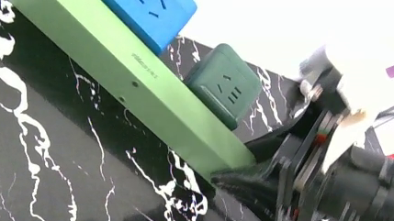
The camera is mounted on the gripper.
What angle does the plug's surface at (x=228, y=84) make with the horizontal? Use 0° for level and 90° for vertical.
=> 14°.
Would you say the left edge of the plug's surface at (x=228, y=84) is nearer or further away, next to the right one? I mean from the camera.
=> Nearer.
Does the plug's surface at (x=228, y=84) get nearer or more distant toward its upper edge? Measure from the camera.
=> More distant.
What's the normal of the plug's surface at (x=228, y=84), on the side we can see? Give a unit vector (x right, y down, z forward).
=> x=0.52, y=-0.41, z=-0.75
